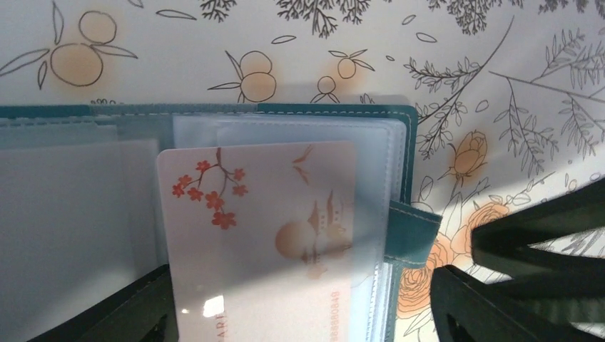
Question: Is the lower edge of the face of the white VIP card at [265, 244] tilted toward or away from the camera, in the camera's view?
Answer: Away from the camera

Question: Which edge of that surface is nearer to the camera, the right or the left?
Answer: The left edge

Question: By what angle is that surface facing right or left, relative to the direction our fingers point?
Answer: 17° right

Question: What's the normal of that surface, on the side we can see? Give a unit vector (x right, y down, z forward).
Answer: x=0.27, y=0.25, z=-0.93

